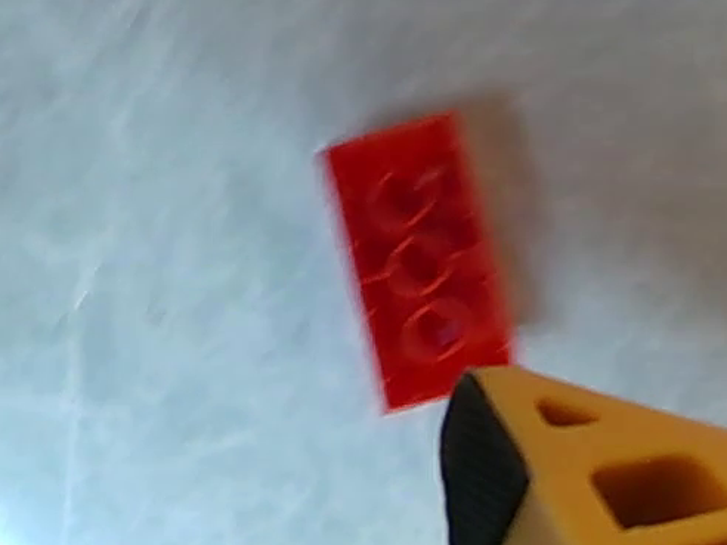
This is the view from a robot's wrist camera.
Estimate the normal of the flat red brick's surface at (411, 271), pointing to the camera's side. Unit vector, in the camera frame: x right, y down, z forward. (-0.03, -0.02, -1.00)
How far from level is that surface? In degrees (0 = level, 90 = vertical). 1 deg.
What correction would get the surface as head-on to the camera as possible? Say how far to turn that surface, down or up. Turn it down by 1 deg.
